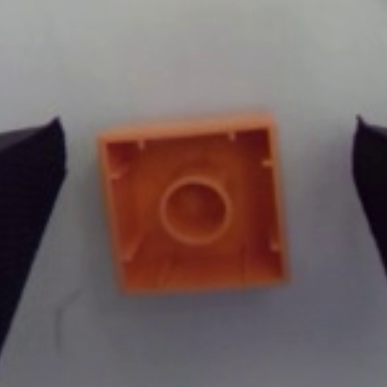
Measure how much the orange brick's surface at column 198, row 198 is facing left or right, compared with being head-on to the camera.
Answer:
7 deg left
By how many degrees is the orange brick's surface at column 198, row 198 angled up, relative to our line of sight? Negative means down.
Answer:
-16
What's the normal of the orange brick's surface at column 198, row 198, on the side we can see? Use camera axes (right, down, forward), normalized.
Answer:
(-0.12, 0.27, -0.96)
